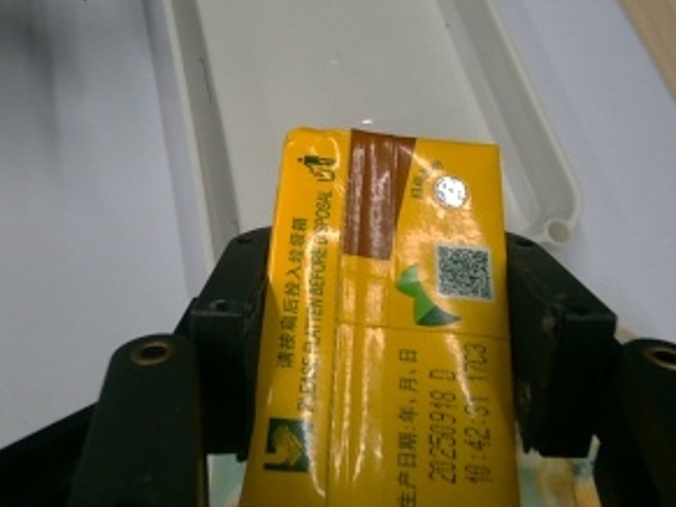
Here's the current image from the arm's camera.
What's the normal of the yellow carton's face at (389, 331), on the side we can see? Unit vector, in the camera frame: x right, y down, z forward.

x=0.02, y=-0.34, z=-0.94

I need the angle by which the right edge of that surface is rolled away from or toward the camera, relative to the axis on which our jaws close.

0 degrees

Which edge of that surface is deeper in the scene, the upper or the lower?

the upper edge

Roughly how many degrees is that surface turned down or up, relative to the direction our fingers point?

41 degrees up

